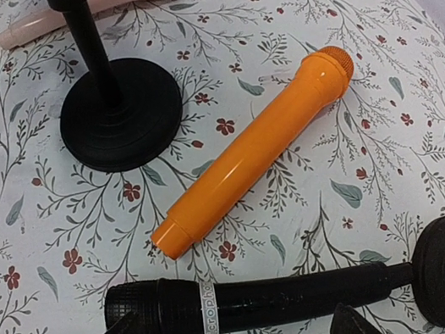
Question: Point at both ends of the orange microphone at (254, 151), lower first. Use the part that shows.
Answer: (162, 251) and (346, 52)

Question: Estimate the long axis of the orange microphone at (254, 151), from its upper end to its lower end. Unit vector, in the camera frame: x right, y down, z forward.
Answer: [-0.67, 0.70, -0.24]

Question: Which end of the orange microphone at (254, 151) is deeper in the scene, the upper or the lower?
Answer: Upper

